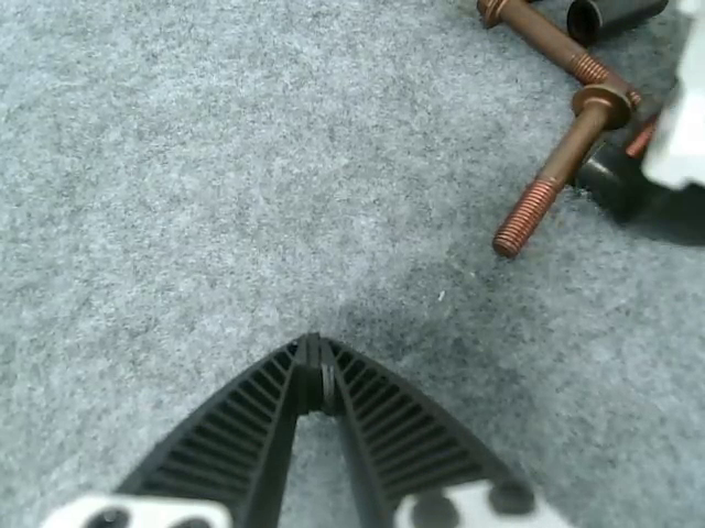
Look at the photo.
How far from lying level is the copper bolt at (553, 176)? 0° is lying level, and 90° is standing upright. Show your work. Ends: upper (613, 87); lower (500, 255)
Axis, lower to upper (right, down, forward): [0.59, -0.76, 0.27]
Up: [-0.03, -0.36, -0.93]
Result: 0 degrees
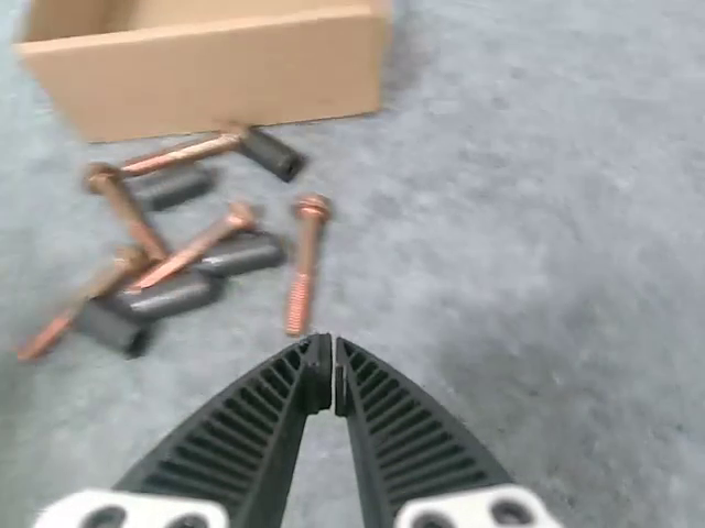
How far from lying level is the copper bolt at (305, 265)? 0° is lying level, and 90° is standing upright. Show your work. Ends: upper (316, 194); lower (295, 336)
Axis, lower to upper (right, down, forward): [0.10, -0.91, 0.40]
Up: [-0.09, -0.46, -0.88]
Result: 3 degrees
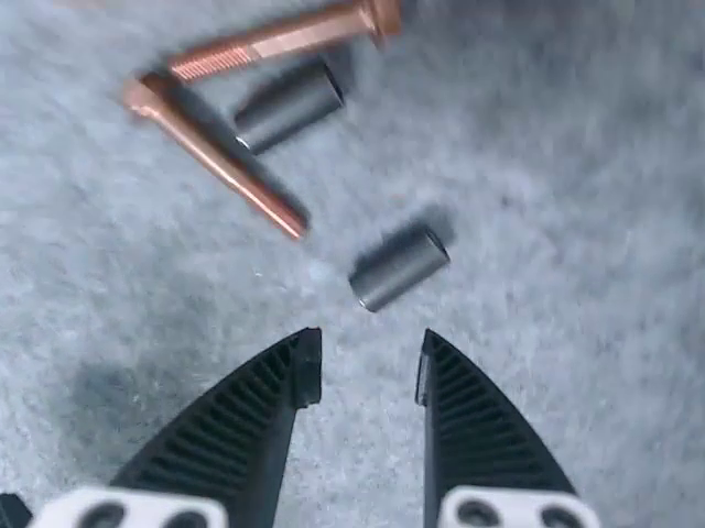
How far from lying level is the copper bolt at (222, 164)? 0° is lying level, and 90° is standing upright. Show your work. Ends: left (128, 82); right (302, 234)
Axis, right to left (right, down, forward): [-0.72, -0.63, -0.29]
Up: [-0.06, 0.37, -0.93]
Result: 5 degrees
